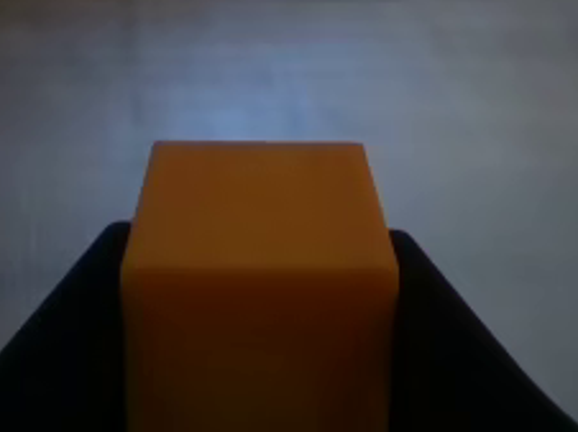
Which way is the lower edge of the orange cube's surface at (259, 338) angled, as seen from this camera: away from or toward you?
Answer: Away from me
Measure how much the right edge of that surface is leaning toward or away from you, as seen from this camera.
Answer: Away from me by 1 degree
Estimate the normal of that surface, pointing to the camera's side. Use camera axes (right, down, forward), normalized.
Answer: [0.05, 0.49, -0.87]
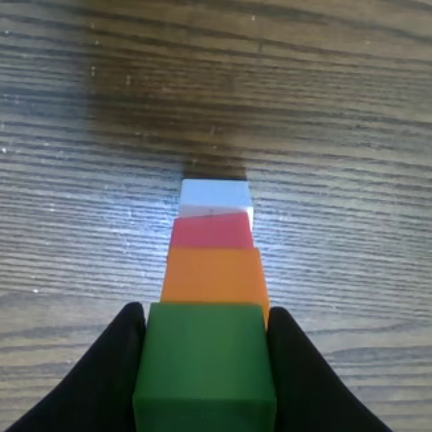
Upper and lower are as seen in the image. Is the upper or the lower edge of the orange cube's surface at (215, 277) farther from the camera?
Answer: The upper edge
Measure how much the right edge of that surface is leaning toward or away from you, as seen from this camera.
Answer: Toward me by 1 degree
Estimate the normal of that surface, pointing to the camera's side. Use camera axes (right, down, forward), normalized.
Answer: [-0.01, -0.86, -0.52]
